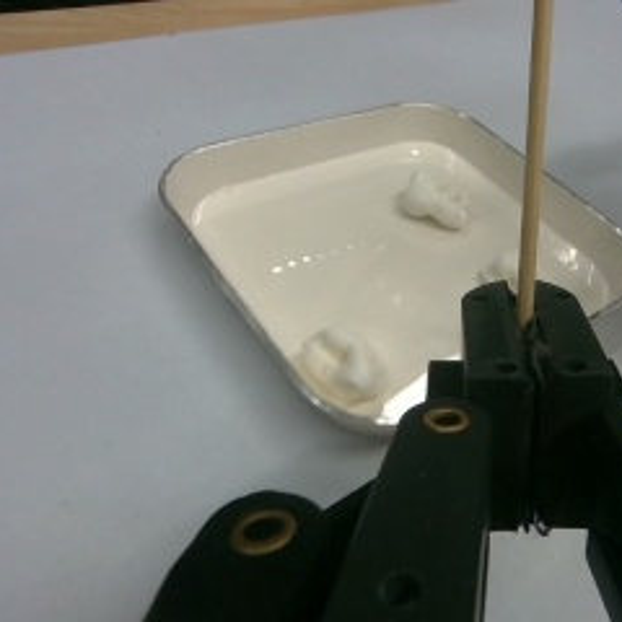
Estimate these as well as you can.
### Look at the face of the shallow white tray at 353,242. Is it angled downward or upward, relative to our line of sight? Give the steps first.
Normal (right, down, forward): [0.00, -0.67, -0.75]
Result: upward

